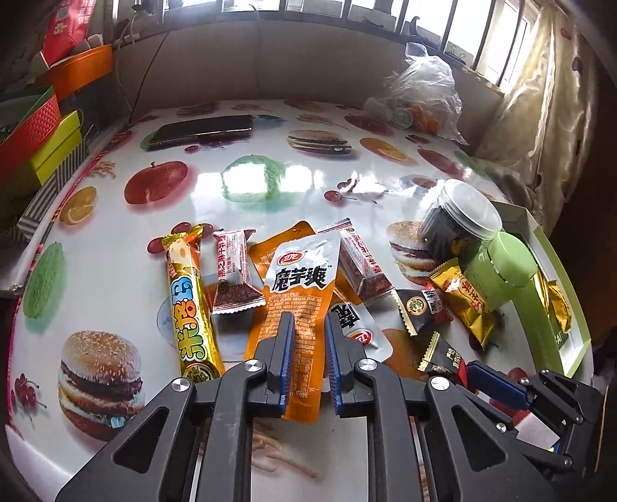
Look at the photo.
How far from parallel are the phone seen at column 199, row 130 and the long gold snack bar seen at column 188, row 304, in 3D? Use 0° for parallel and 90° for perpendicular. 80°
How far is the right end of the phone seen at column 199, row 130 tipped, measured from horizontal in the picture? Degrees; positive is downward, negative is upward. -9
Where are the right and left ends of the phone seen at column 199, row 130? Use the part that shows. column 252, row 124 and column 147, row 140
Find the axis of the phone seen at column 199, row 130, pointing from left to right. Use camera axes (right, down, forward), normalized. (0.97, -0.11, 0.23)
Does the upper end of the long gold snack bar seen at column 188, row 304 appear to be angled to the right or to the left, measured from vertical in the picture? left
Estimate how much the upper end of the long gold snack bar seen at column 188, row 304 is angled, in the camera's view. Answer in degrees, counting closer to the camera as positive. -32
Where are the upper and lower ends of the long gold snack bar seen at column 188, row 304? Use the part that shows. column 179, row 226 and column 206, row 381
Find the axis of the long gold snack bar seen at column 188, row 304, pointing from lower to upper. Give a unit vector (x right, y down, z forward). (-0.40, -0.75, 0.53)
